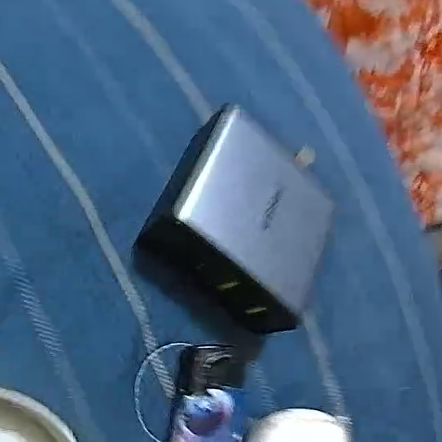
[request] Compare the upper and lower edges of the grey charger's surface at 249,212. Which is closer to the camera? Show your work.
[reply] Normal (right, down, forward): x=0.54, y=-0.28, z=-0.79
Result: the lower edge
